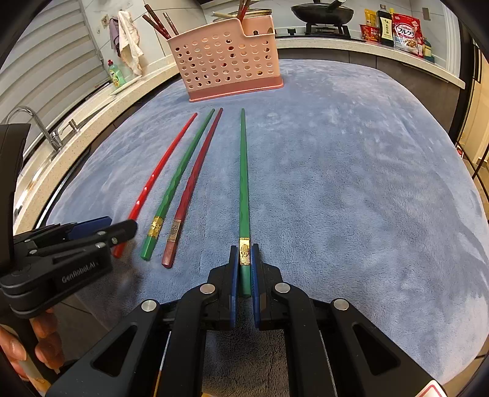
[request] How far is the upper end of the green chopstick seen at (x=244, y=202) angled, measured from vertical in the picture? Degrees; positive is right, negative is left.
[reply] -1
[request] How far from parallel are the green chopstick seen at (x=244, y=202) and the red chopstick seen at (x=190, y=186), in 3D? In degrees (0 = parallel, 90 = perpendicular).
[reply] 6 degrees.
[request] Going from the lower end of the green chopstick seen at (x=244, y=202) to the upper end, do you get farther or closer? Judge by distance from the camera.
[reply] Farther.
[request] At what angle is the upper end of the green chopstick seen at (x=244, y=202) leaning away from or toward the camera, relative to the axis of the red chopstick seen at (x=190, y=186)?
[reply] Away by 1 degree.
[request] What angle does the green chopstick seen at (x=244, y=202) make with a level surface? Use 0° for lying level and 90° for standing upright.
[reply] 1 degree.
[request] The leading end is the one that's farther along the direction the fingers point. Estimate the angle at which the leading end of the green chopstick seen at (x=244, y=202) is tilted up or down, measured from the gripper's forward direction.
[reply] Up by 38 degrees.
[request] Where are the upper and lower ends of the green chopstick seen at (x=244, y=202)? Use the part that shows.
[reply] (x=243, y=108) and (x=245, y=297)
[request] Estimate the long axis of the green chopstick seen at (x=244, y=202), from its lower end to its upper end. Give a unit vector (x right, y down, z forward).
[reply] [-0.01, -0.78, 0.63]
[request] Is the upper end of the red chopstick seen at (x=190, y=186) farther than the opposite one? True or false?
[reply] True.
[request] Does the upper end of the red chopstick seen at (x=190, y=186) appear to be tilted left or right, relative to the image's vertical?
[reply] Right.
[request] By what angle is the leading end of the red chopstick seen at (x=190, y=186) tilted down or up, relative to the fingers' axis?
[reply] Up by 39 degrees.
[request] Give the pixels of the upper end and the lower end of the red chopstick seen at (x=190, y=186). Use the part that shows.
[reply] (x=222, y=108) and (x=165, y=267)
